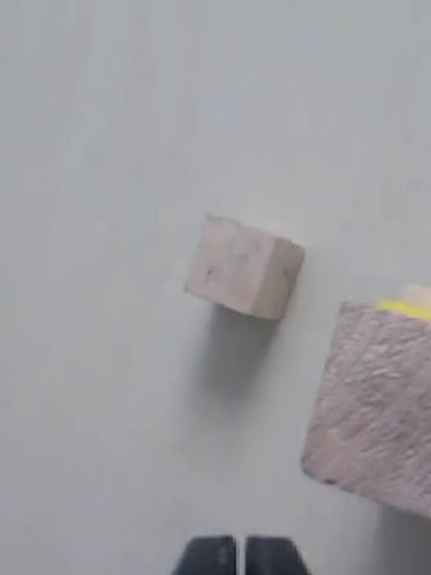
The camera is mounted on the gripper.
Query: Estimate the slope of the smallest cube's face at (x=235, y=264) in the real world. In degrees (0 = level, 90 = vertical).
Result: 1°.
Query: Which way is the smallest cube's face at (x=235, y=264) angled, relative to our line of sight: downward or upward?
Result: Up.
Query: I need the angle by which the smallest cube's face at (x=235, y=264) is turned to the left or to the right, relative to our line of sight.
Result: 23° left.
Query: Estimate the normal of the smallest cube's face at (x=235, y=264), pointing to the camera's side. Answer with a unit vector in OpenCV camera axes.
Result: (-0.41, -0.10, -0.91)
